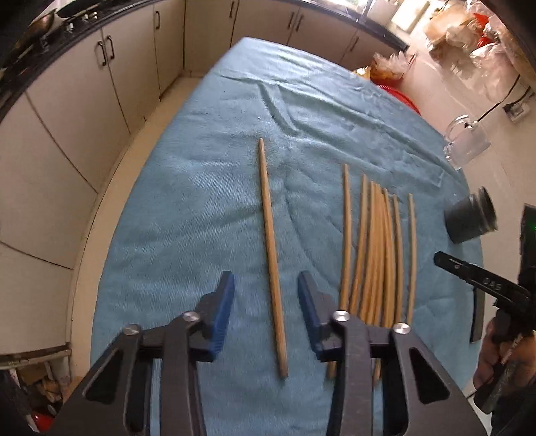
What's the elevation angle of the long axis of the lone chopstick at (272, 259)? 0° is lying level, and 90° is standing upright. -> 1 deg
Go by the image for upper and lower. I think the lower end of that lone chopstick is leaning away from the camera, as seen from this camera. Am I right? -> no
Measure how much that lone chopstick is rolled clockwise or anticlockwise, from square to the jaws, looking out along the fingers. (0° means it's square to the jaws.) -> 7 deg anticlockwise
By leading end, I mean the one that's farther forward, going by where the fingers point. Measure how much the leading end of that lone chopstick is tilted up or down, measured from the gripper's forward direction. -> 55 deg up
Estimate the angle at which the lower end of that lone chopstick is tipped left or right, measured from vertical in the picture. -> 6 deg right
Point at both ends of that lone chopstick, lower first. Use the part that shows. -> (284, 379) and (259, 138)
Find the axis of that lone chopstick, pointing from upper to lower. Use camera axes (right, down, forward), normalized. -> x=0.10, y=0.93, z=-0.35
